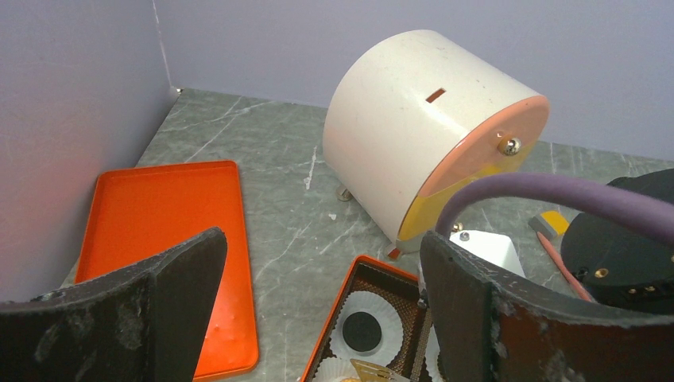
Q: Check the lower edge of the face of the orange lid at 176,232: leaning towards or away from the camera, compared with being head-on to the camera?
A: Towards the camera.
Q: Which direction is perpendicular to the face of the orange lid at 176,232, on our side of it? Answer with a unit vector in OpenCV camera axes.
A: x=0.12, y=-0.64, z=-0.76
